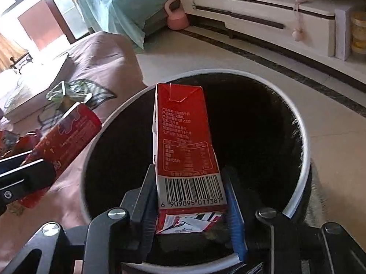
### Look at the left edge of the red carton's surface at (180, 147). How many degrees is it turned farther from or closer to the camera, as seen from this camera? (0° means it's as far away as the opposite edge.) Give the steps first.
Normal (right, down, forward): (0.16, -0.55, -0.82)
Result: 10 deg closer

